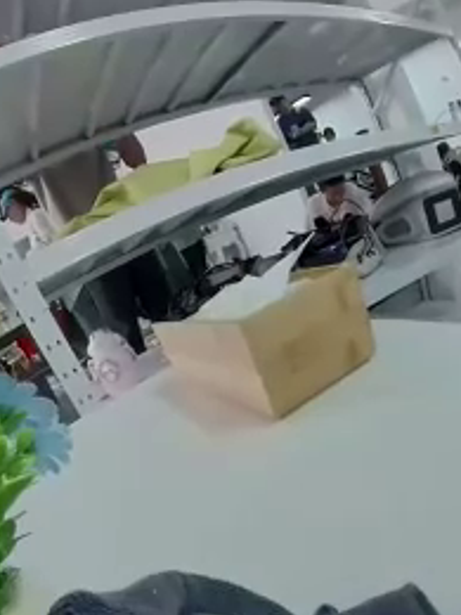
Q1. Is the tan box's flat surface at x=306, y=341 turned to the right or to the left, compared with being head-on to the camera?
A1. right

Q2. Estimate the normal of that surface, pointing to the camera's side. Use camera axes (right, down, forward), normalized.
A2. x=0.45, y=-0.05, z=-0.89

